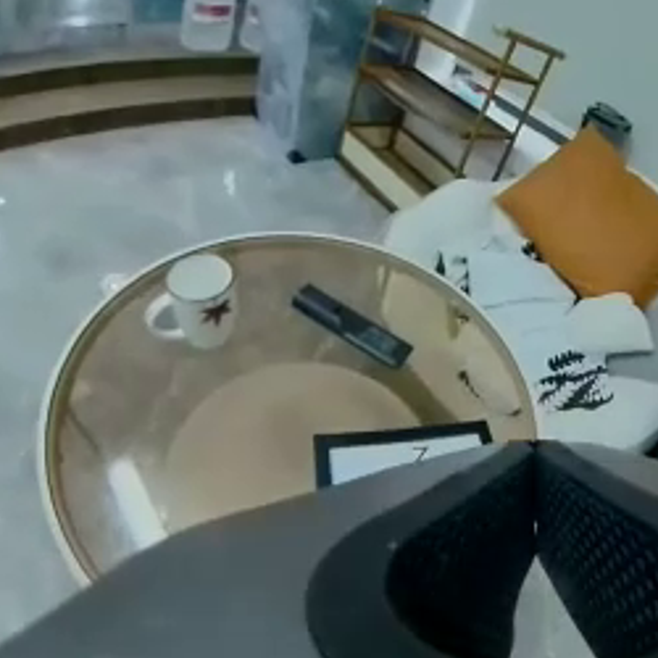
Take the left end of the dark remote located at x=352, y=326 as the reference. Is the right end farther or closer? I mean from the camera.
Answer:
Closer.
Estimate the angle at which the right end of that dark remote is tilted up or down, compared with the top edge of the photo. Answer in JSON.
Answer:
{"direction": "down", "degrees": 33}
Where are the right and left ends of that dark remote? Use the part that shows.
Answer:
x=406, y=359 and x=298, y=290
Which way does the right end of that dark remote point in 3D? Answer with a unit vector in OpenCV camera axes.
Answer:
(0.79, 0.53, -0.30)
